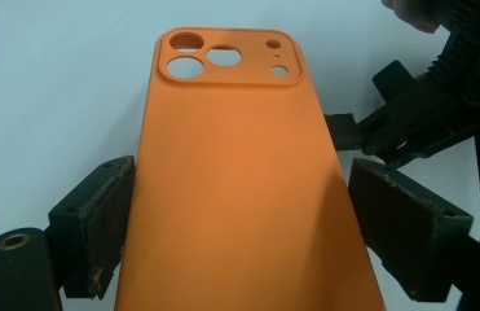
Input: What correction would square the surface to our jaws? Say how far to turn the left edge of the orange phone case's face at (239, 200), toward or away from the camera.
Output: Turn it away from the camera by 4 deg.
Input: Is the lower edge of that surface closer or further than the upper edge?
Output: Closer.
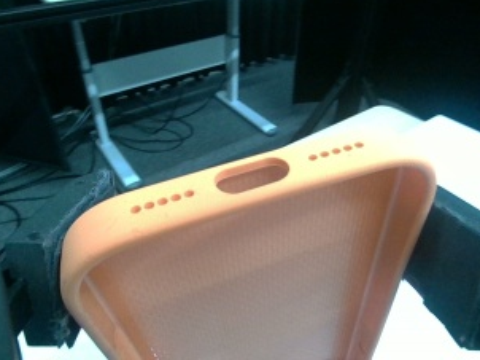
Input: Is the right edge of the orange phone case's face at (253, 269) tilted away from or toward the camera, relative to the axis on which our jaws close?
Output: Away from the camera.
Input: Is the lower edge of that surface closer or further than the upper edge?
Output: Further.
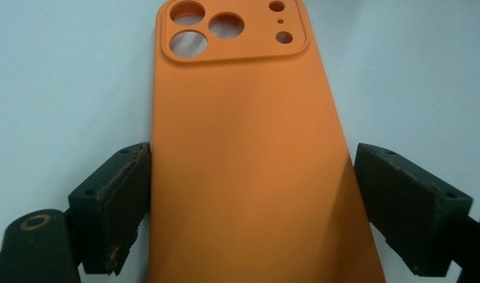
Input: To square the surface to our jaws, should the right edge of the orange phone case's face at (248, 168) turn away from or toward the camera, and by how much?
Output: 0 deg.
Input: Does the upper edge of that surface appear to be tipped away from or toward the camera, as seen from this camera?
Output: Away from the camera.
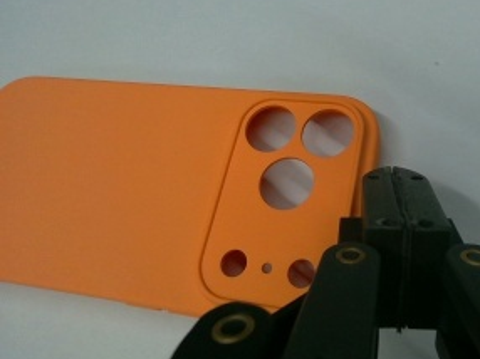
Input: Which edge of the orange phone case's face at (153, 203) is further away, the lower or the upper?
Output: The upper edge.
